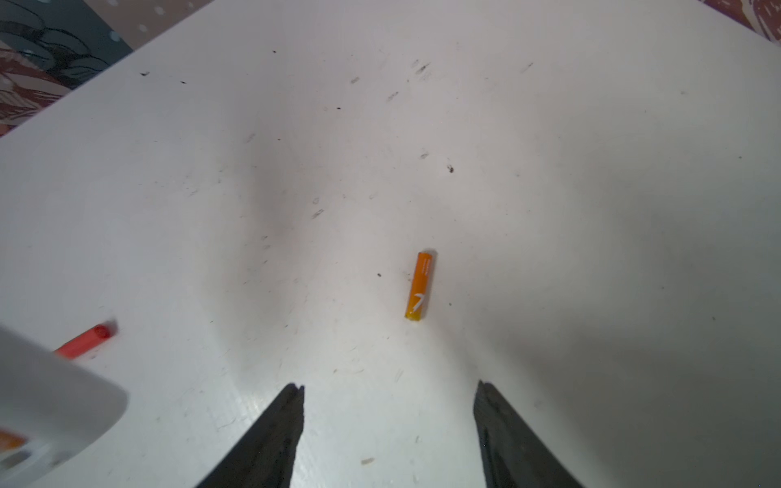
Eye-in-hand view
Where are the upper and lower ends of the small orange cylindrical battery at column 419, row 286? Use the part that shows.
column 426, row 252 and column 412, row 320

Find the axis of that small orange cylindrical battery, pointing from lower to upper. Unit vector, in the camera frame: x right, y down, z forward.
[0.25, -0.93, 0.28]

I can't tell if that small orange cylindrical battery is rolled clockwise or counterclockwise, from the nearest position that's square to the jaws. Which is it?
clockwise

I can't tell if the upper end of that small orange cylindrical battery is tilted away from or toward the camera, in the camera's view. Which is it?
away

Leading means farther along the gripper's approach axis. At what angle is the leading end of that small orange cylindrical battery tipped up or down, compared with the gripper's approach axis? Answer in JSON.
{"direction": "up", "degrees": 46}

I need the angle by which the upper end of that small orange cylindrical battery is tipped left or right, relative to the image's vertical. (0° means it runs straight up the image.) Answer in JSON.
{"direction": "right", "degrees": 12}

